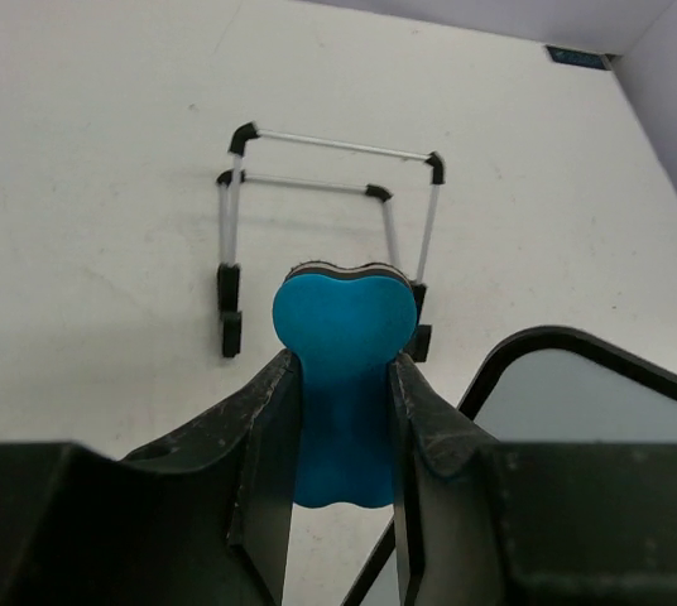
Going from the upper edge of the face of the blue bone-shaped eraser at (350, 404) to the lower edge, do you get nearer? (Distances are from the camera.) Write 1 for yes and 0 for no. 0
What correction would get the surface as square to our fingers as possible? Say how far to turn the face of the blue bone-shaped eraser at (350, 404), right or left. Turn it left by 1°
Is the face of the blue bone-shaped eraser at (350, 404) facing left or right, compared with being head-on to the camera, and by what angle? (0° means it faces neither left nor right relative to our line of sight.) Left by 1°
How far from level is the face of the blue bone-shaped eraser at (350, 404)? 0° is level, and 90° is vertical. 41°
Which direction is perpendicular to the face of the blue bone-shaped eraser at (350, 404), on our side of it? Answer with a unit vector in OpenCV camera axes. [-0.04, 0.21, -0.98]
